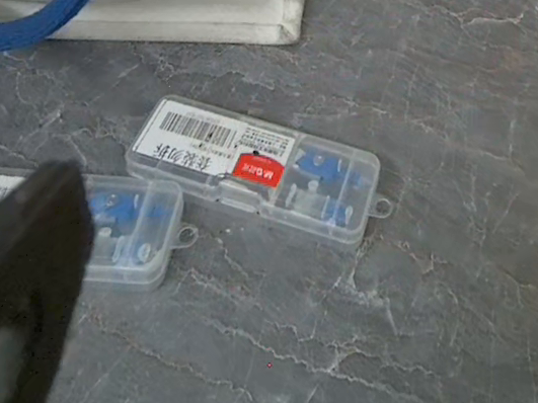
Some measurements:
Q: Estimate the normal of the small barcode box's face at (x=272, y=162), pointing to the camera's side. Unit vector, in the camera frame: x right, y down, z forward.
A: [-0.02, -0.50, -0.86]
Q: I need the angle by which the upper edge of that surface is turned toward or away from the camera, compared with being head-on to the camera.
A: Away from the camera by 33°
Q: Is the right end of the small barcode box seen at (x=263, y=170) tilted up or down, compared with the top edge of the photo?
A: Down
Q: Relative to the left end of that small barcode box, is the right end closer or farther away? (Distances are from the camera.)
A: Closer
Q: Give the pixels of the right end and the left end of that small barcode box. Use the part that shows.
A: (x=386, y=214) and (x=137, y=125)
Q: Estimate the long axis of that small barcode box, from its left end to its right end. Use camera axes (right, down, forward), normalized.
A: [0.92, 0.32, -0.20]
